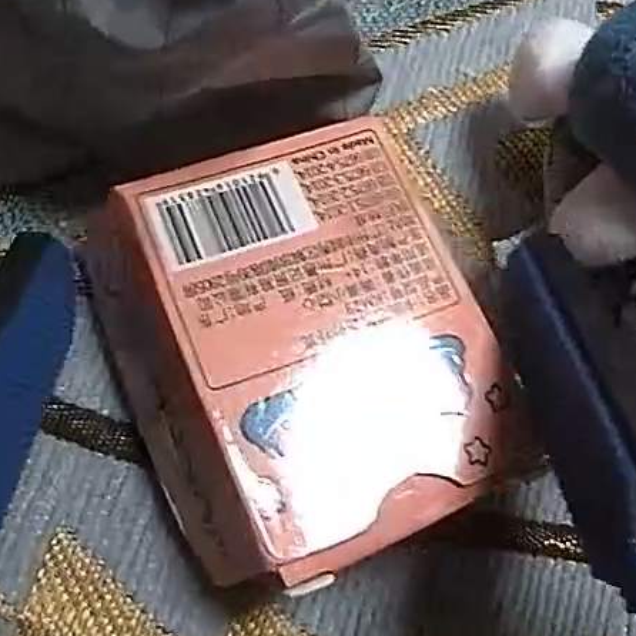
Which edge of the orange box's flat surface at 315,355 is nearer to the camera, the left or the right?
left
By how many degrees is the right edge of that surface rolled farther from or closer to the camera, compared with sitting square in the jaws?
7 degrees farther
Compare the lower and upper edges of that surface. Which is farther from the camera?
upper
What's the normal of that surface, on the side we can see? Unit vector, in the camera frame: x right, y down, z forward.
(0.18, -0.33, -0.93)
